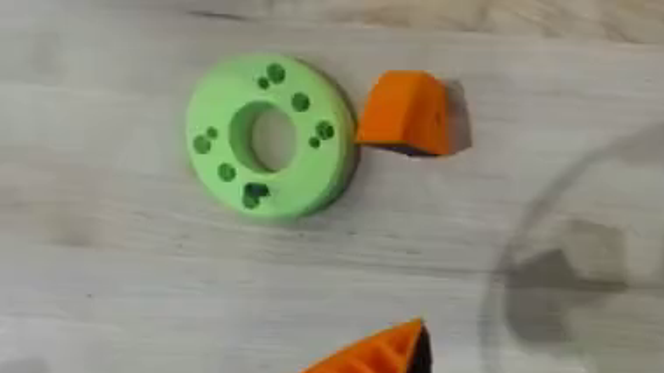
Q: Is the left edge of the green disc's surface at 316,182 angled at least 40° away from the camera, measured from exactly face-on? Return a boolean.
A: false
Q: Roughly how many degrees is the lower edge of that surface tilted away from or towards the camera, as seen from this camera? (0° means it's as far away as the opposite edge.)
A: 0°
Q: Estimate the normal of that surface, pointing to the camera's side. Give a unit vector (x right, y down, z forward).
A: [-0.38, 0.00, -0.92]
